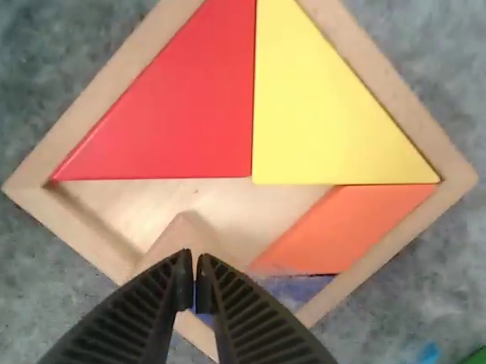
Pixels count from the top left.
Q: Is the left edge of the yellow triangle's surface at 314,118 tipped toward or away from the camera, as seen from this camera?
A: toward
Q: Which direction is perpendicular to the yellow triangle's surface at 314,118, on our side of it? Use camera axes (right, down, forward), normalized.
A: x=0.11, y=0.24, z=-0.97
